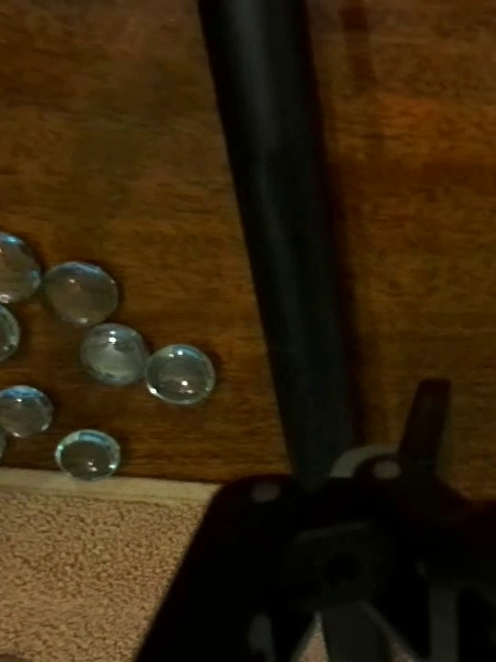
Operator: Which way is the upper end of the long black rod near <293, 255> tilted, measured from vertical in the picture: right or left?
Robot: Left
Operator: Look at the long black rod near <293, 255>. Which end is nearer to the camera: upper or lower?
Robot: Upper
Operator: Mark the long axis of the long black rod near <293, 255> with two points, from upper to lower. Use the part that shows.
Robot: <254, 0> and <328, 484>
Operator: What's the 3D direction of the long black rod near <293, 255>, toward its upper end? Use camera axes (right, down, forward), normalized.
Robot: x=-0.16, y=-0.91, z=-0.37
